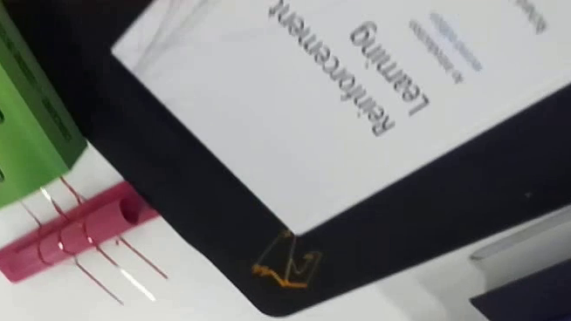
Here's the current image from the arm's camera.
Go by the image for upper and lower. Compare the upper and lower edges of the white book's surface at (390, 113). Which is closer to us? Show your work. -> Normal (right, down, forward): x=-0.11, y=0.51, z=-0.86
Result: the upper edge
